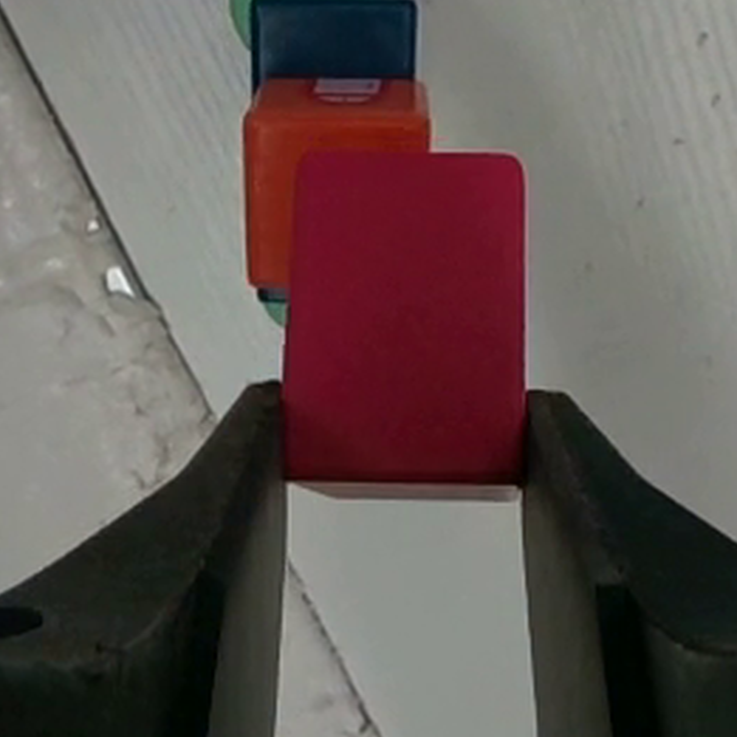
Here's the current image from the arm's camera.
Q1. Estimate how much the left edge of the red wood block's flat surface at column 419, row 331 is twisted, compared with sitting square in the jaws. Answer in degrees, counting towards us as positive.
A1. 0

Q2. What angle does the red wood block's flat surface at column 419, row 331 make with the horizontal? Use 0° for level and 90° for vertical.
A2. 32°

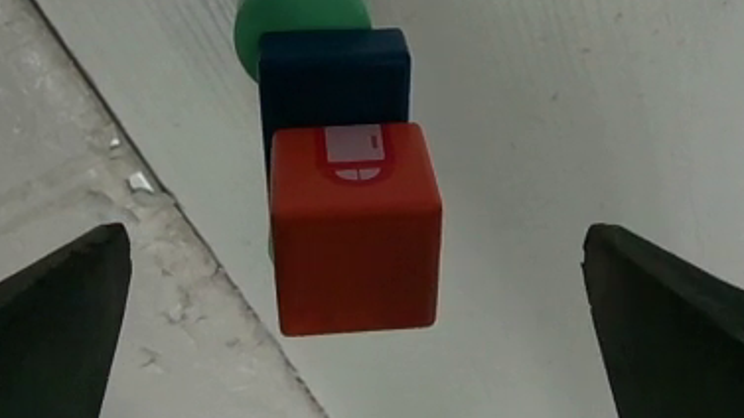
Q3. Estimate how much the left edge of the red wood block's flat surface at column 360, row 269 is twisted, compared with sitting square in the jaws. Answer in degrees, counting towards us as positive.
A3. 5

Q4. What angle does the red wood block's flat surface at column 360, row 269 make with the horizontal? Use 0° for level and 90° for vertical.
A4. 2°

